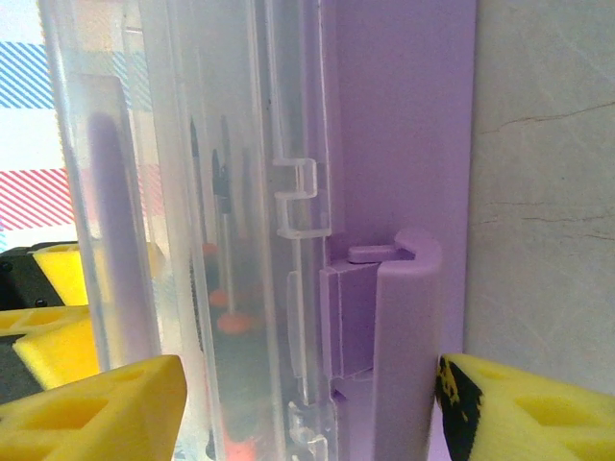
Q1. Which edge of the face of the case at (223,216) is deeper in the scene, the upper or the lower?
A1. the lower edge

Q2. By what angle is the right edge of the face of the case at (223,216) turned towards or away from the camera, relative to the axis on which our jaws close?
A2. 3 degrees away from the camera

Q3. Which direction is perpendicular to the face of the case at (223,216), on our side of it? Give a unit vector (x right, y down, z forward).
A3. [0.05, 0.18, -0.98]

